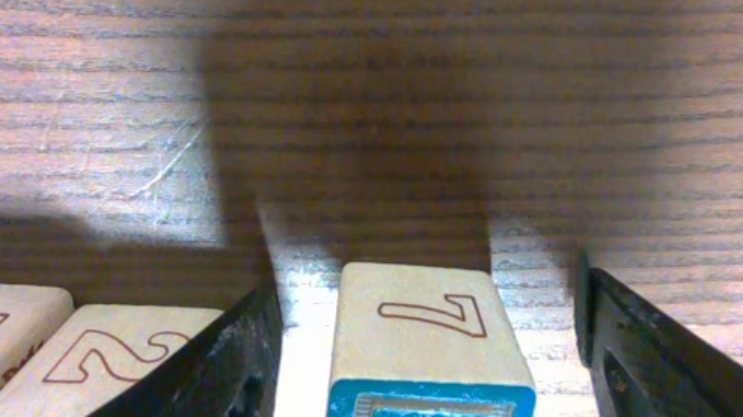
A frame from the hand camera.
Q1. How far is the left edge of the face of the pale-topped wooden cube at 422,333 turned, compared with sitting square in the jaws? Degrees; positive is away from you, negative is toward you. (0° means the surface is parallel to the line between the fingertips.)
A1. -6

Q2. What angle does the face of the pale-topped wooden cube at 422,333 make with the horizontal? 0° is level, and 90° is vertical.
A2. 86°

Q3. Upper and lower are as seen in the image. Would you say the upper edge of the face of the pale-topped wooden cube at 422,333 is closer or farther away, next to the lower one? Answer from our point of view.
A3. Farther away

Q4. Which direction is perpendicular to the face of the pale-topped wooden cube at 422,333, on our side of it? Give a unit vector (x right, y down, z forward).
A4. x=0.07, y=-0.88, z=-0.47

